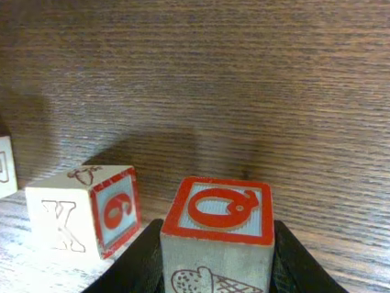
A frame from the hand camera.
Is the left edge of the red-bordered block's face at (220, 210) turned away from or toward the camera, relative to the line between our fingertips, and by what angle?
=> Toward by 1°.
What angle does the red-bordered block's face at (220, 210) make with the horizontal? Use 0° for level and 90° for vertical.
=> 77°.
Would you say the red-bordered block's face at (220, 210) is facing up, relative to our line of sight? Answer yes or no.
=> Yes.
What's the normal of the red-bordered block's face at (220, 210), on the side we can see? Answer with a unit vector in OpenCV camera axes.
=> [-0.01, -0.89, -0.45]
